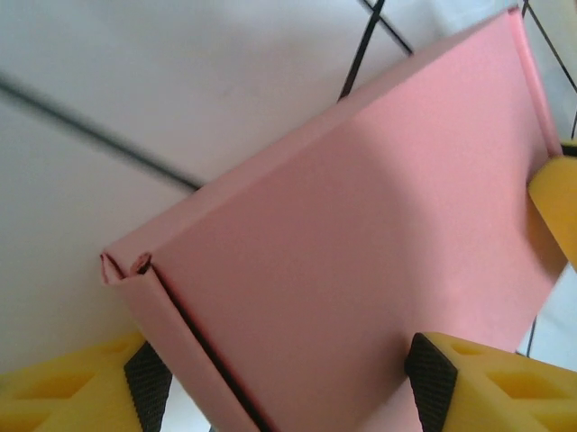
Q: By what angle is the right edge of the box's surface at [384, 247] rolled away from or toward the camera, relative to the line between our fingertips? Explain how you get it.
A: Normal (right, down, forward): (0.53, -0.02, -0.85)
Line between the fingertips: (1.00, 0.00, 0.00)
Result: 32° away from the camera
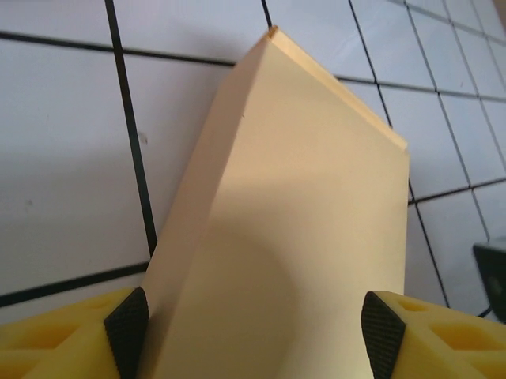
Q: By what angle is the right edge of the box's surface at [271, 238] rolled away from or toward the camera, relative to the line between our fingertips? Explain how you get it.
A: Normal (right, down, forward): (0.58, -0.21, -0.79)
Line between the fingertips: (1.00, 0.00, 0.00)
Result: 35° away from the camera
